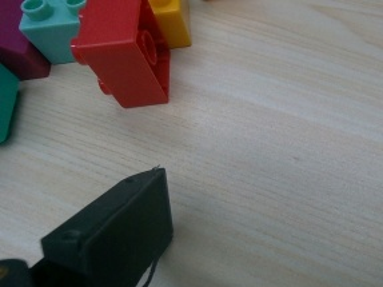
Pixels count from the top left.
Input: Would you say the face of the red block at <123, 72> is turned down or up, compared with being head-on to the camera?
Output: Down.
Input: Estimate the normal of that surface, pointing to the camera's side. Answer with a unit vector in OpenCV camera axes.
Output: x=0.05, y=0.84, z=-0.53
